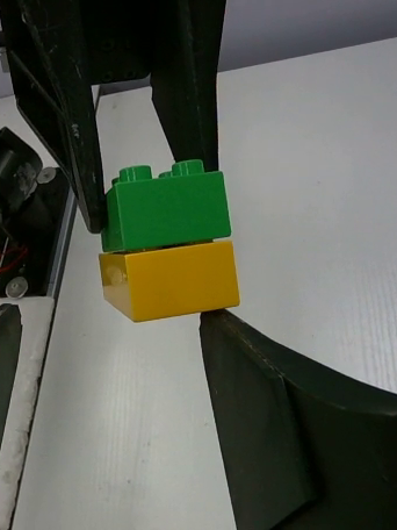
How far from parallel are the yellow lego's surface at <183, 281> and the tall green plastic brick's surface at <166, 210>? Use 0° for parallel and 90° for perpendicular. 4 degrees
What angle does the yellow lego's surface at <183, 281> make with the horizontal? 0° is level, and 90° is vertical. 44 degrees
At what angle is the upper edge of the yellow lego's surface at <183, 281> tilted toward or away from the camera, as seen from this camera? toward by 6 degrees
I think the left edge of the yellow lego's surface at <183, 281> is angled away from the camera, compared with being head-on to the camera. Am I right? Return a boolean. false
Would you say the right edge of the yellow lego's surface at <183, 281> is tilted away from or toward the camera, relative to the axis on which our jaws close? away
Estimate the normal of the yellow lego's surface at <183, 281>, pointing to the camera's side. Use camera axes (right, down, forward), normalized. (0.31, 0.07, -0.95)
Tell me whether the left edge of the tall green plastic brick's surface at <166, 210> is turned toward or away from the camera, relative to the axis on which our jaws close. toward
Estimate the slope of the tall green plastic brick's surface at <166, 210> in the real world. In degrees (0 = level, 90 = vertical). 41 degrees
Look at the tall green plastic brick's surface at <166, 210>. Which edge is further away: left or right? right
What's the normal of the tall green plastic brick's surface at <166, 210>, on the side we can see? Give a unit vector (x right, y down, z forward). (0.31, 0.00, -0.95)
